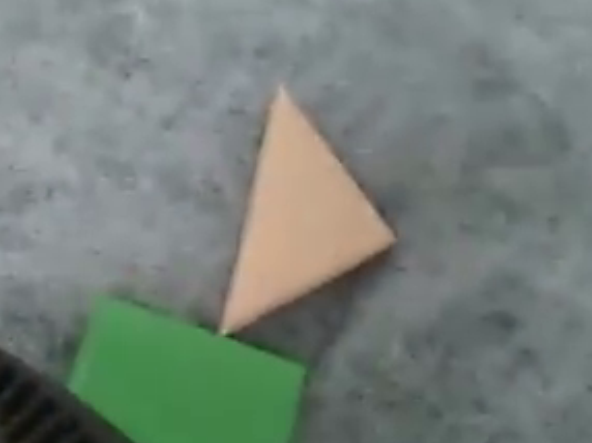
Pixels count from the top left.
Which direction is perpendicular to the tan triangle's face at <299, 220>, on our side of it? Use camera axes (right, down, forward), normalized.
x=0.22, y=-0.32, z=-0.92
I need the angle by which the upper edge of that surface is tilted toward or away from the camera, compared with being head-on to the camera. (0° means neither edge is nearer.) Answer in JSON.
{"direction": "away", "degrees": 19}
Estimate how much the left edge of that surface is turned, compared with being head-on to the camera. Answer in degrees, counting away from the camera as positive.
-14
